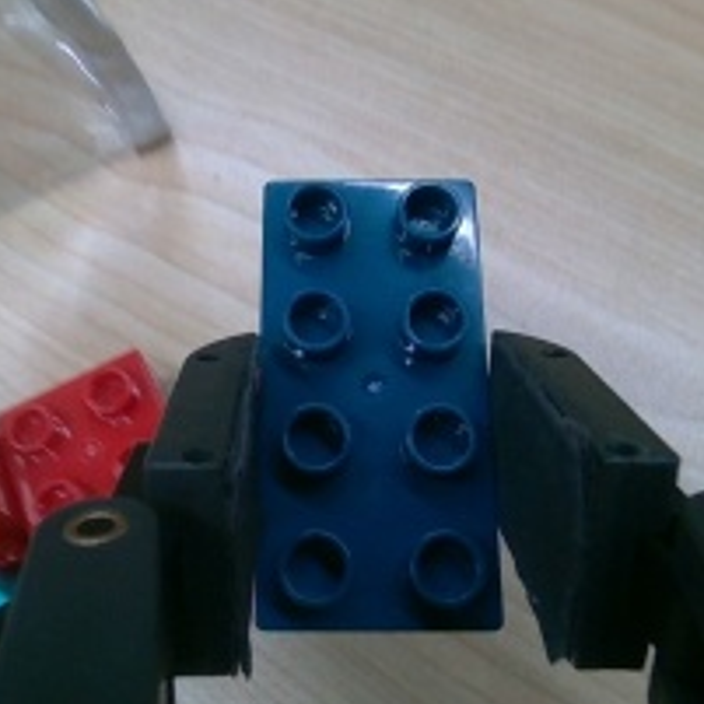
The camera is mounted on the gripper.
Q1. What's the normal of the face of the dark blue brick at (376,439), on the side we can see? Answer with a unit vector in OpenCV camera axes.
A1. (0.01, -0.28, -0.96)

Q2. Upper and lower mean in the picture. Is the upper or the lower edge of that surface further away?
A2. Upper.

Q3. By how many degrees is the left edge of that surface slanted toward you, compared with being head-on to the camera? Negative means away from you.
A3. 3

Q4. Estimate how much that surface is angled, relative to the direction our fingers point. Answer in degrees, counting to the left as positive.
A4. 3

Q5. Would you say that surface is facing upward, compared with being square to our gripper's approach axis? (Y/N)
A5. Y

